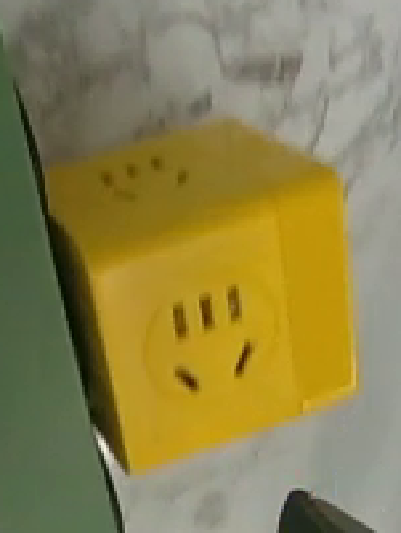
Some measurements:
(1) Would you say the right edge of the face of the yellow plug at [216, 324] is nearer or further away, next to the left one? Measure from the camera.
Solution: Further away
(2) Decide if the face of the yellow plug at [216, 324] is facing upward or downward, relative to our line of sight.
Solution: Down
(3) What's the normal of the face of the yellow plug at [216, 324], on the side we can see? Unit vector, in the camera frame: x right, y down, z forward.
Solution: x=0.42, y=0.33, z=-0.85
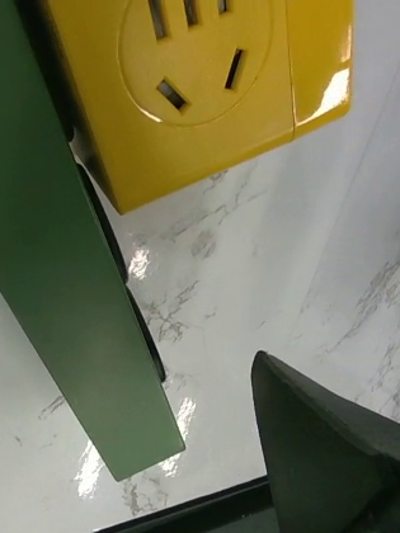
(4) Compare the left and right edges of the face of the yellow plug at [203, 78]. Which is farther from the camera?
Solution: Right
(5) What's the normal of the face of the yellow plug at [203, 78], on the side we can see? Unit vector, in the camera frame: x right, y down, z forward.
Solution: x=0.44, y=0.50, z=-0.75
